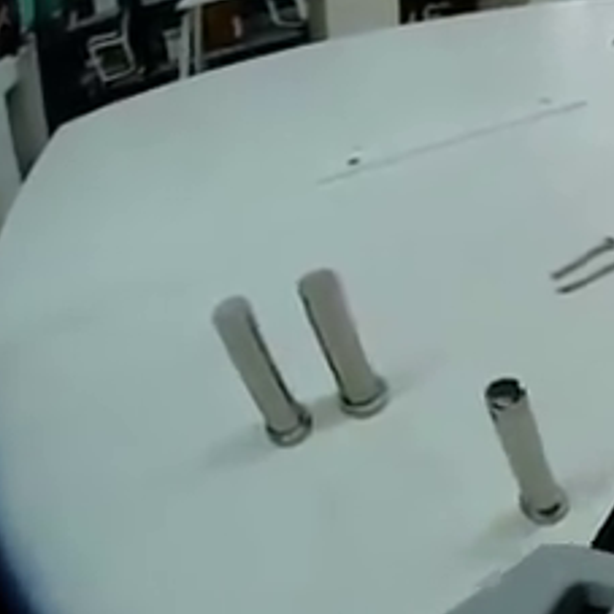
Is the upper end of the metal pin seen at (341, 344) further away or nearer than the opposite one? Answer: nearer
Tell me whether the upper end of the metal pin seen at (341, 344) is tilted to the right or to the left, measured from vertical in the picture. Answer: to the left
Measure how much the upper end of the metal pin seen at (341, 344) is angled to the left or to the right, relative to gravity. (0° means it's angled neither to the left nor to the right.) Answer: 0 degrees
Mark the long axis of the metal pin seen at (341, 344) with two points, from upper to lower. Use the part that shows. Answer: (314, 271) and (373, 414)
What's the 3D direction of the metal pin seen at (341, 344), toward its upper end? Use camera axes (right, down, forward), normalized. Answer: x=-0.32, y=-0.79, z=-0.52
